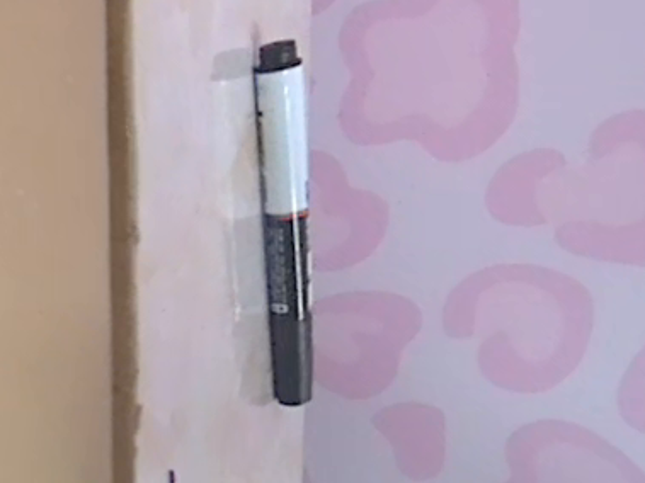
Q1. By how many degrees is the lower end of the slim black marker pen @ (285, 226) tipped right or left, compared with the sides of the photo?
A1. 2 deg right.

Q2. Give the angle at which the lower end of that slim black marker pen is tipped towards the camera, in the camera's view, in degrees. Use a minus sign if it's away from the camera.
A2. -16

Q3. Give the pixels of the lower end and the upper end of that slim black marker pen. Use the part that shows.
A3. (291, 405) and (279, 40)

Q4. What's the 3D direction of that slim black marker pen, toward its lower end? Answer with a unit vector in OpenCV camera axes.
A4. x=0.06, y=0.96, z=0.29

